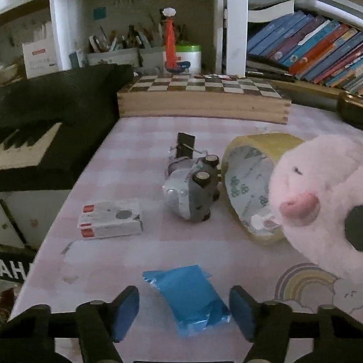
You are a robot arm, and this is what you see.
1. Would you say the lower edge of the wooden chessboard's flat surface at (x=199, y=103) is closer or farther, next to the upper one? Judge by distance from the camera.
Farther
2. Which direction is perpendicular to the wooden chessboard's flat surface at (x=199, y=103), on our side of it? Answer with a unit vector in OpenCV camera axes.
[-0.08, 0.47, -0.88]
